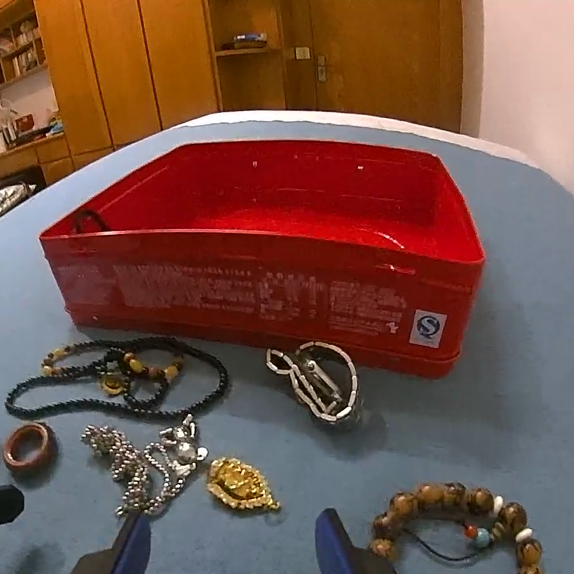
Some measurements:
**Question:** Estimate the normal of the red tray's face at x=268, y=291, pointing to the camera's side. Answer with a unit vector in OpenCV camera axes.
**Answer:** (-0.23, 0.50, -0.83)

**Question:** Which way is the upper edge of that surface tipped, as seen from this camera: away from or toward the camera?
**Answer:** toward

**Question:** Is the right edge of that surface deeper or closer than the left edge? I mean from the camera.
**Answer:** closer

